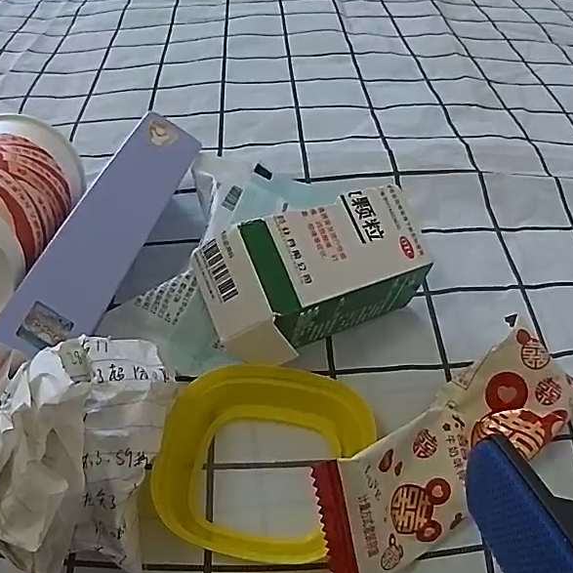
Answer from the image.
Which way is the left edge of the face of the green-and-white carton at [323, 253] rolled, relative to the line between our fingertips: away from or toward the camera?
toward the camera
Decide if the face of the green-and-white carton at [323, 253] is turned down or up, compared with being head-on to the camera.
up
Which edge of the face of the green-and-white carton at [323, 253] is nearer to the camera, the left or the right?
the left edge
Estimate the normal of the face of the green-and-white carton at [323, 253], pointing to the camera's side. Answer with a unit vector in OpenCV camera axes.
x=0.39, y=-0.34, z=-0.86
